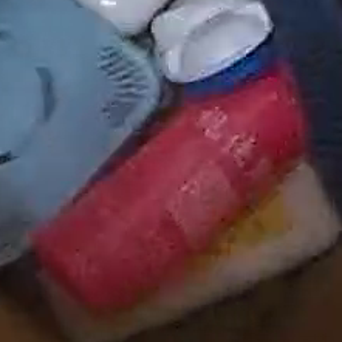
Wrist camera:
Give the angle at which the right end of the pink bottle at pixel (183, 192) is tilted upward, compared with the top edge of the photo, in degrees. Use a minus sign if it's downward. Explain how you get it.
Ends: right (301, 88); left (60, 288)
Result: 40
